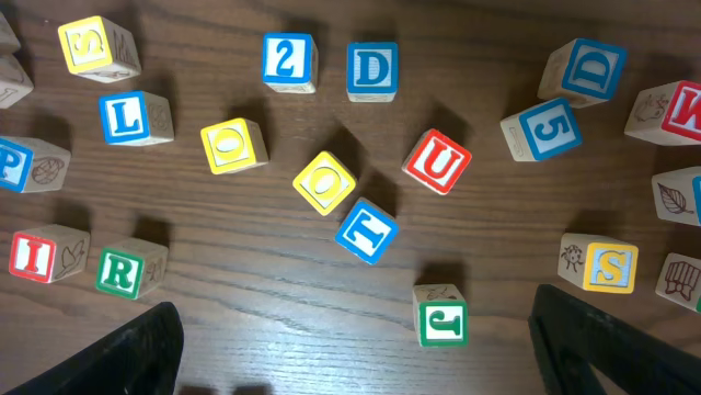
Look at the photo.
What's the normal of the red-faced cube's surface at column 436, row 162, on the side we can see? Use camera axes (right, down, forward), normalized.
(-0.05, 0.08, -1.00)
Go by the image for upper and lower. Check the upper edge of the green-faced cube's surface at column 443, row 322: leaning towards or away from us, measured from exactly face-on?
Towards.
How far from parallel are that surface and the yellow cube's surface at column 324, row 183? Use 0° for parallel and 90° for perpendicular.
1 degree.
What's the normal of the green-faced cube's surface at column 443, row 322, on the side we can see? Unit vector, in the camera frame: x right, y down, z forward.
(-0.06, 0.09, -0.99)
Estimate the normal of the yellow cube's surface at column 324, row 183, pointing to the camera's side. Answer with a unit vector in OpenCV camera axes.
(-0.05, 0.08, -1.00)
